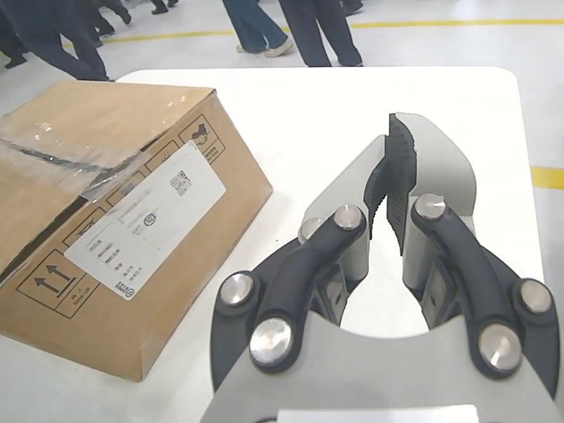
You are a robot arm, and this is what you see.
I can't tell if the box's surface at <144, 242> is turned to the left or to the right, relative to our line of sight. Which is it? right
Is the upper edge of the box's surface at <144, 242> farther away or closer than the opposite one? closer
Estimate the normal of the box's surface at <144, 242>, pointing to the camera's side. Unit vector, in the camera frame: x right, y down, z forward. x=0.80, y=0.21, z=-0.56
